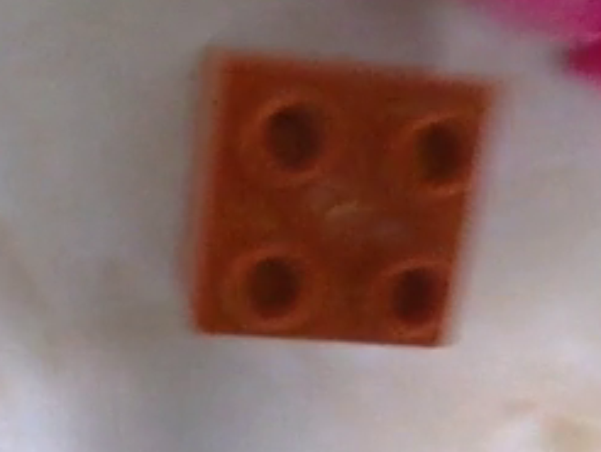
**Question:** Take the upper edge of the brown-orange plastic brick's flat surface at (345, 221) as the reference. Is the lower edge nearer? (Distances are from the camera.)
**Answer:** No.

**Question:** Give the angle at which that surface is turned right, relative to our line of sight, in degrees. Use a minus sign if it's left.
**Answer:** 14

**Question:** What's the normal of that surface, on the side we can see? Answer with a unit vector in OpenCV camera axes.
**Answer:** [0.20, 0.26, -0.95]

